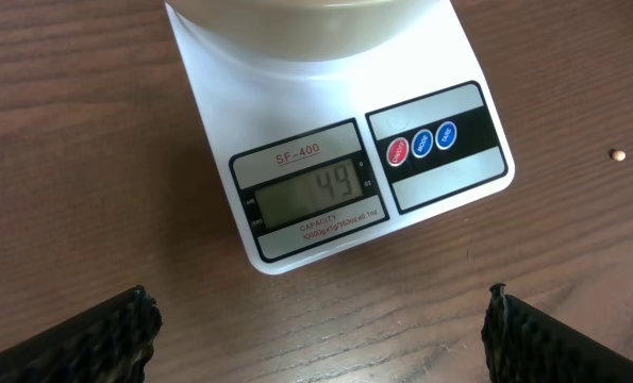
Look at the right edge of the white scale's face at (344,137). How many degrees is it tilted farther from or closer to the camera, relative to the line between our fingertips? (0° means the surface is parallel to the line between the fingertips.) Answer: Farther by 8 deg
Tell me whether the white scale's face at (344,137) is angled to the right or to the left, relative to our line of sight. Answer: Right
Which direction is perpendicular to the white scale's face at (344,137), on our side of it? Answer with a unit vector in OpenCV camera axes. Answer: (0.11, -0.04, -0.99)
